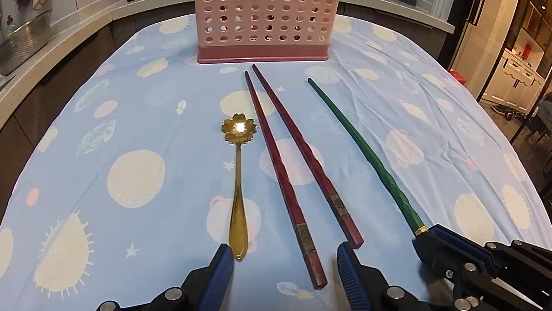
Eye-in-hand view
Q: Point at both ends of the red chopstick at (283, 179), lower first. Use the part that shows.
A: (321, 288) and (245, 71)
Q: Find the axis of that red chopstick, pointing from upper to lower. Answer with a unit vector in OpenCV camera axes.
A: x=0.26, y=0.71, z=-0.65
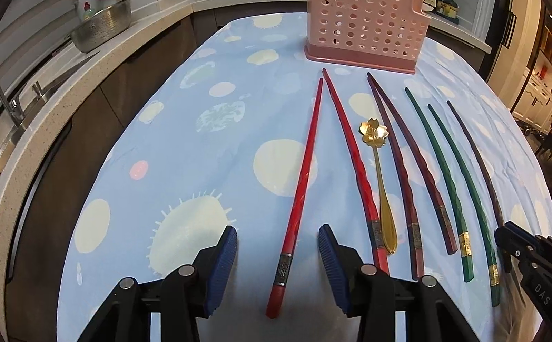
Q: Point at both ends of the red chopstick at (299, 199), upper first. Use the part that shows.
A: (321, 78) and (271, 318)
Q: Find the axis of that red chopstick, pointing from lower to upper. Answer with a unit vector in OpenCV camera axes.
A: x=0.24, y=-0.80, z=0.56
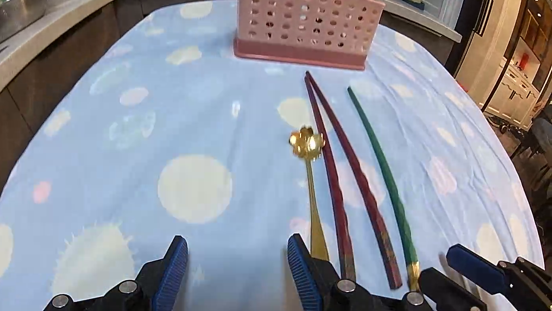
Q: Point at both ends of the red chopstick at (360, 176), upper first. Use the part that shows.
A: (306, 71) and (396, 288)
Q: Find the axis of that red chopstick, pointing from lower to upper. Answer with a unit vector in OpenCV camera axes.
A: x=-0.19, y=-0.76, z=0.63
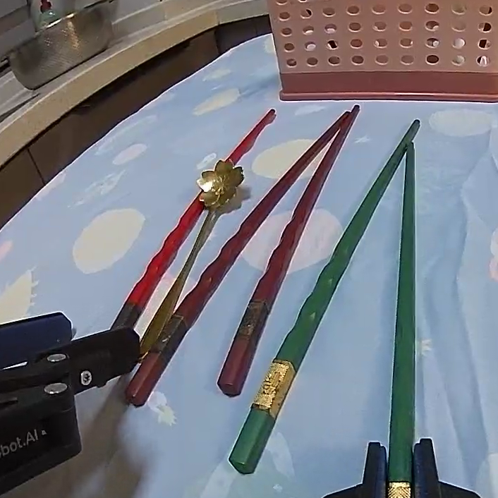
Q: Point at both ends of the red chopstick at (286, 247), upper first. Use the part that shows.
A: (358, 105) and (226, 394)
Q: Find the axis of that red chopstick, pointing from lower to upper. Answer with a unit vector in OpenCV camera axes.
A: x=0.34, y=-0.65, z=0.68
